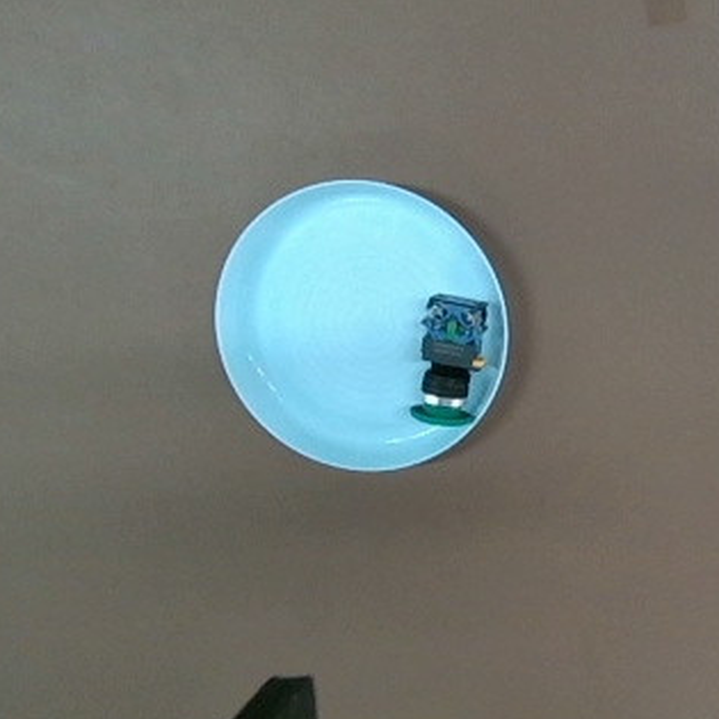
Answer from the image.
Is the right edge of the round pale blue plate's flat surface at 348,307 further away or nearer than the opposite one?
nearer
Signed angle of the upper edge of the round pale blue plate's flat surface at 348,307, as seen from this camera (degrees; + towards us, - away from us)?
8
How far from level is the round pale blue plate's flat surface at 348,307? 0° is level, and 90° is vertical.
1 degree
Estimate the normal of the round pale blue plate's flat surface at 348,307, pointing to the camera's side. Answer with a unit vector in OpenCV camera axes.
x=-0.33, y=0.19, z=-0.92
